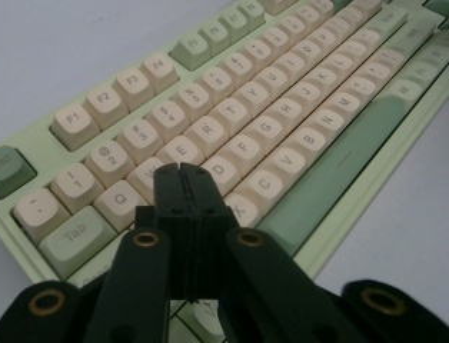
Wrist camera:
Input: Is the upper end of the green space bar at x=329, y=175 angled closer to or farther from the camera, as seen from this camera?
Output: farther
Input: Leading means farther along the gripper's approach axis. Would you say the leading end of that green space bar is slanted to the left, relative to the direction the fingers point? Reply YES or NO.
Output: NO
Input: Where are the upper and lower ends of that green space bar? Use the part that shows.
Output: x=395, y=98 and x=274, y=240
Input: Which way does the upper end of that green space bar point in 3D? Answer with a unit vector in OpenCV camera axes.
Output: x=0.61, y=-0.58, z=0.54
